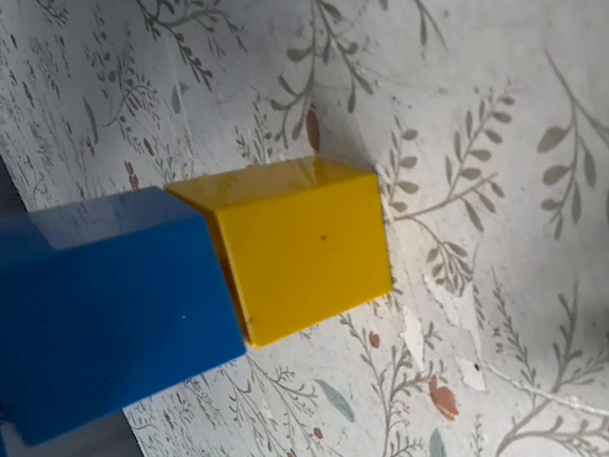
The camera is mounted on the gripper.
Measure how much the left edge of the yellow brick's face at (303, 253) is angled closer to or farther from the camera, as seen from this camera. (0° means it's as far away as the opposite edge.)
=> 23° closer to the camera
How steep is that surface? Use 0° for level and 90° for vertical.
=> 85°
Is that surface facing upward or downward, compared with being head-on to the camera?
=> downward
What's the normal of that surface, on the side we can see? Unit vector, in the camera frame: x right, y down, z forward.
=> (0.37, 0.22, -0.90)
